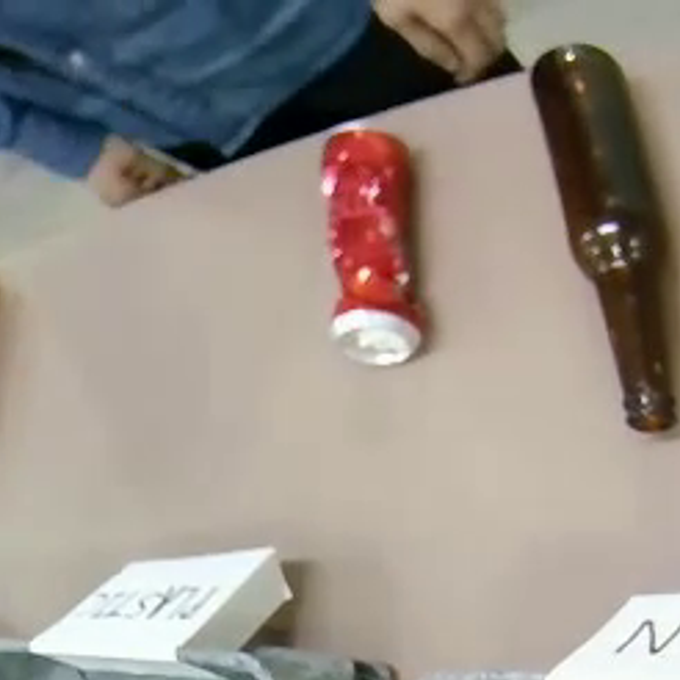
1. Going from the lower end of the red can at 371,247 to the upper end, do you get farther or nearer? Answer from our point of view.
Farther.
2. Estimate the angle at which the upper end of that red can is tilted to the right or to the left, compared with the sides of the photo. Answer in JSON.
{"direction": "left", "degrees": 4}
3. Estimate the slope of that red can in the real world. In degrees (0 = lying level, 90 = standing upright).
0°.
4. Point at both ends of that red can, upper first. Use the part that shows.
362,131 and 376,364
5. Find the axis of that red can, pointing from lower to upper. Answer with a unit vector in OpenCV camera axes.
[0.00, -0.94, 0.35]
